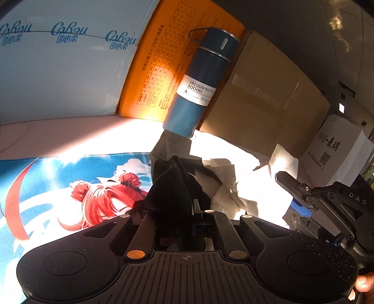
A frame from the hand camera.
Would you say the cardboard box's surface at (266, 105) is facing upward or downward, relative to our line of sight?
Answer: Downward
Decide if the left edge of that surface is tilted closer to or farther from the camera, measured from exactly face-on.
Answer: Closer to the camera
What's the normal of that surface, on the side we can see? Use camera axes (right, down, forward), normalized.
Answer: [0.20, 0.56, -0.81]
